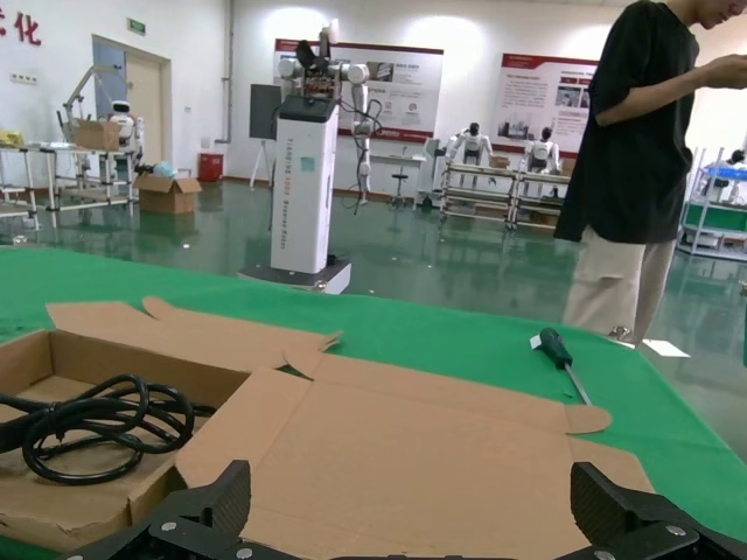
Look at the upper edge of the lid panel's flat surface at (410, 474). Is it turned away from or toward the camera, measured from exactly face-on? away
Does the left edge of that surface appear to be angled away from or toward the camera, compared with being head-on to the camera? toward
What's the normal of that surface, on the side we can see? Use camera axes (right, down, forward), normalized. x=0.14, y=-0.93, z=-0.33
